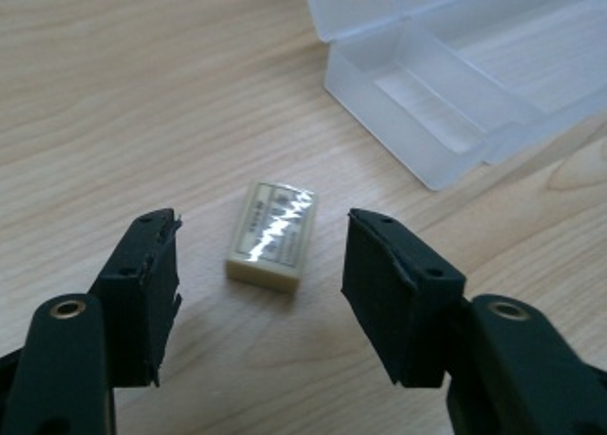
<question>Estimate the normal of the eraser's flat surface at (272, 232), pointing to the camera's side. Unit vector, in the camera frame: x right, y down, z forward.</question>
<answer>[0.17, -0.56, -0.81]</answer>
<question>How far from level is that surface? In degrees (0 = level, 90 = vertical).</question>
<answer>1 degree</answer>
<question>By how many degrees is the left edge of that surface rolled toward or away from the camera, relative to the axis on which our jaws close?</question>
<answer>0 degrees</answer>
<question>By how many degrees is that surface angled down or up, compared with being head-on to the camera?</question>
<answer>32 degrees up</answer>
